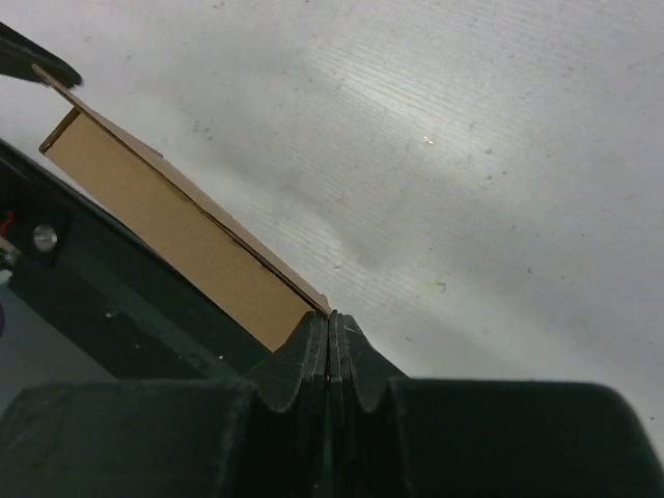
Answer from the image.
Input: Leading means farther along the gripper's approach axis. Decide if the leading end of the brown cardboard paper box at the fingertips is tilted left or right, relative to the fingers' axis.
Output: left
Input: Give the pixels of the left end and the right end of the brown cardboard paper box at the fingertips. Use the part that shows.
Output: <14, 84> and <310, 335>
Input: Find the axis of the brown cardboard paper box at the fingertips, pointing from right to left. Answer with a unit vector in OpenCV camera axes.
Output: [-0.77, -0.64, 0.02]
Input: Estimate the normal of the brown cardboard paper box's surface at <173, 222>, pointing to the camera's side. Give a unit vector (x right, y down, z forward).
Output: [0.01, -0.04, -1.00]
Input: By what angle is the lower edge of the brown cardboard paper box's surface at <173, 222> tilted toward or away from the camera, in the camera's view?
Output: 6° toward the camera
